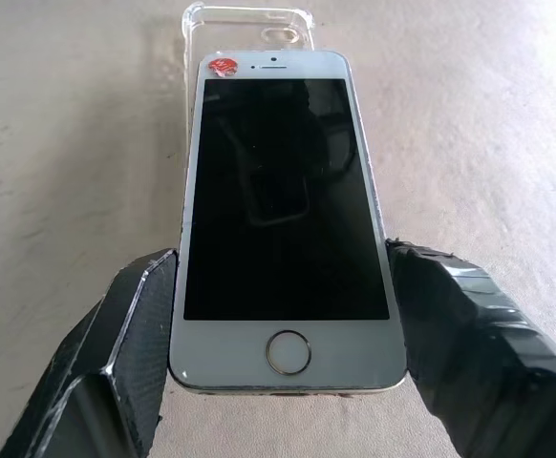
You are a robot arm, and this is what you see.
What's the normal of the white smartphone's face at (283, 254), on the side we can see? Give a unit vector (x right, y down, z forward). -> x=0.06, y=-0.51, z=-0.86
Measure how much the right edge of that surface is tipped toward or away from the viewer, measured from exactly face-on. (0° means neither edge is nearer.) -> away by 5°
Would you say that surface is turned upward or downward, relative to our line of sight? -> up
